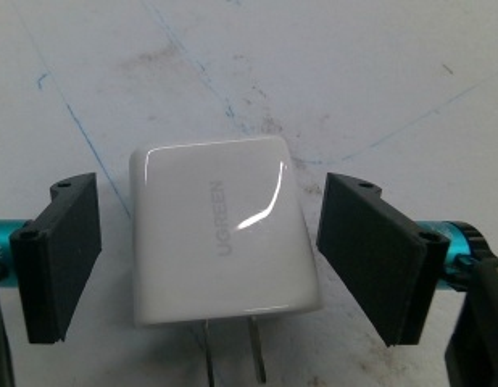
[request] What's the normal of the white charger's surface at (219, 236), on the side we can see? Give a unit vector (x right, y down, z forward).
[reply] (0.16, -0.36, -0.92)
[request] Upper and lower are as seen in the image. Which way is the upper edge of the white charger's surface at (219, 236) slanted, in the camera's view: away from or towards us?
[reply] away
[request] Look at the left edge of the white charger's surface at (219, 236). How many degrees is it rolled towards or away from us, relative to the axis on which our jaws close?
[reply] 1 degree away
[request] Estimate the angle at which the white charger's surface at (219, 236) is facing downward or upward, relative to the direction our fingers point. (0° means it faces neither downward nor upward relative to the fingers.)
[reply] 39 degrees up
